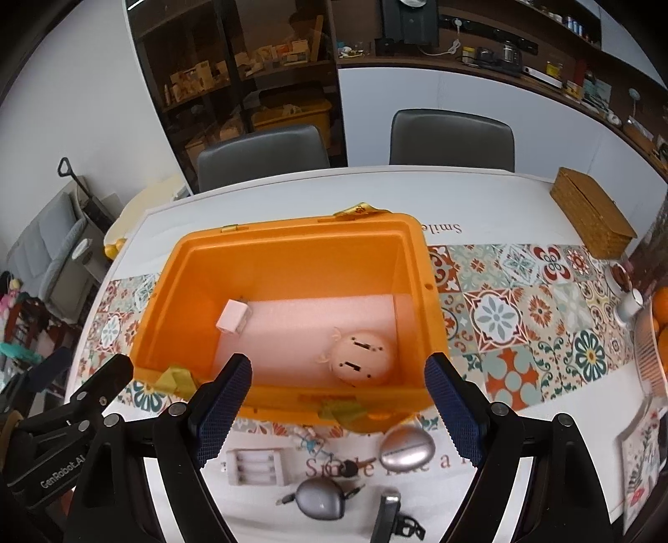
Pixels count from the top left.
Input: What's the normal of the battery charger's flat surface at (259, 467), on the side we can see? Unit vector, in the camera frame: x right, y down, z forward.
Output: x=-0.15, y=-0.62, z=-0.77
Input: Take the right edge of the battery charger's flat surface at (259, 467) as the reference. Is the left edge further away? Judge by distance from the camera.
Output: Yep
